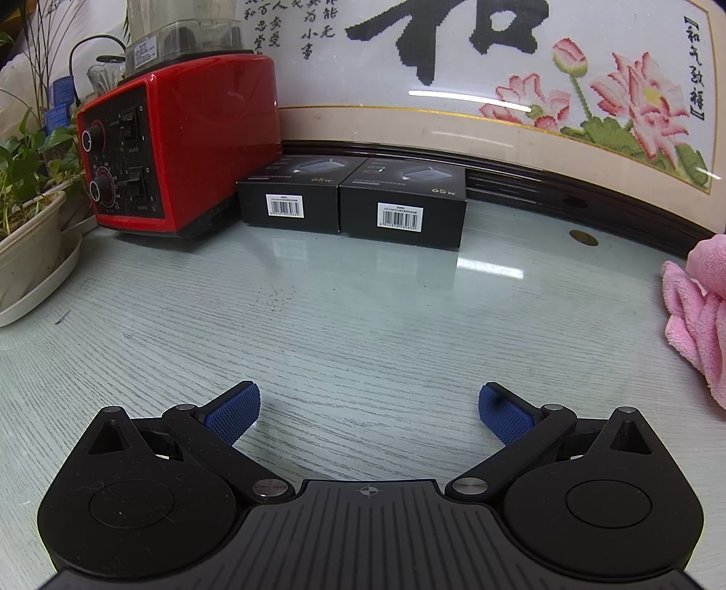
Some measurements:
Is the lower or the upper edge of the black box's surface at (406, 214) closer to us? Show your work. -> Normal (right, down, forward): [-0.26, 0.53, -0.81]
Result: The upper edge.
